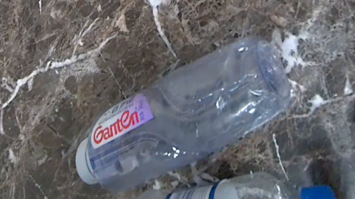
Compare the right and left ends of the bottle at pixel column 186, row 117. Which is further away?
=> left
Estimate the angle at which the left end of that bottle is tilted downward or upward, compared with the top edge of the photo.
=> 29° down
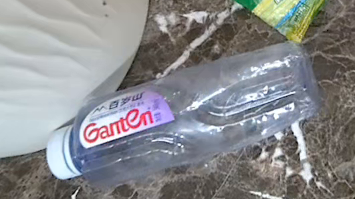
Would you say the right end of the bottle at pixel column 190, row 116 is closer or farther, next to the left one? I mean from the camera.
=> closer
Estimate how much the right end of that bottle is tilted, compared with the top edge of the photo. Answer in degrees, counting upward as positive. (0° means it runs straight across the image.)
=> 19
